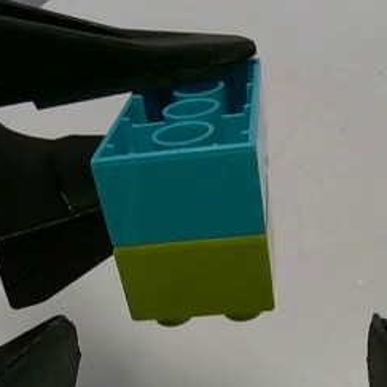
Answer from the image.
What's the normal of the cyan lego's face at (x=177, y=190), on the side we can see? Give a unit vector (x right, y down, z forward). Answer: (-0.09, 0.40, -0.91)
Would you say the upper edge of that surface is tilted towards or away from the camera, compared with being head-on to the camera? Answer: Towards
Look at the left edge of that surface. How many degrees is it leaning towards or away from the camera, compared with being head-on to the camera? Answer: 7° away
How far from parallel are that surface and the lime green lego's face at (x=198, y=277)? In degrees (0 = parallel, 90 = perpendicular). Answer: 1°
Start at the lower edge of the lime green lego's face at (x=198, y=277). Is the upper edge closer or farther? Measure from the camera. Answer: Closer
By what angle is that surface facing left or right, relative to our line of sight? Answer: 6° left
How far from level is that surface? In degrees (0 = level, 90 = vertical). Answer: 63°
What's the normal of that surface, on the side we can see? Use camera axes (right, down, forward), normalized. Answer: (-0.10, 0.39, -0.92)
